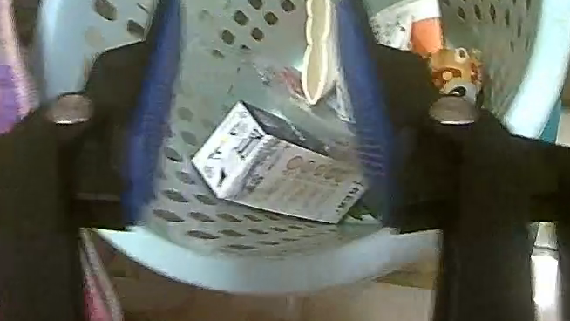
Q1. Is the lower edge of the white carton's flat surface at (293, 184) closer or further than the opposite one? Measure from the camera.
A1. further

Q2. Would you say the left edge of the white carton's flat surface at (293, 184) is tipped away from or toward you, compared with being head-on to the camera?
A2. toward

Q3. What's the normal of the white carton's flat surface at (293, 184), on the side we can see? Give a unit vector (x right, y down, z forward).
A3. (0.52, 0.61, -0.59)

